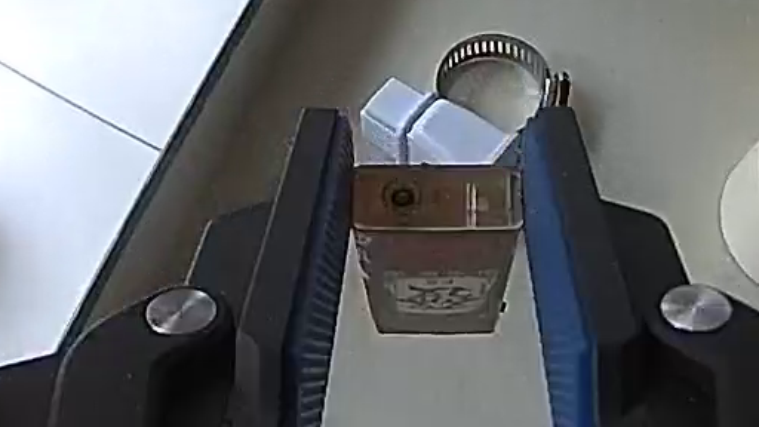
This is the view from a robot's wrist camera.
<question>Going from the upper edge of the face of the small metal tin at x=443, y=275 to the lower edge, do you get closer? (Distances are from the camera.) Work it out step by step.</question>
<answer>Normal (right, down, forward): [0.06, 0.85, -0.53]
Result: No.</answer>
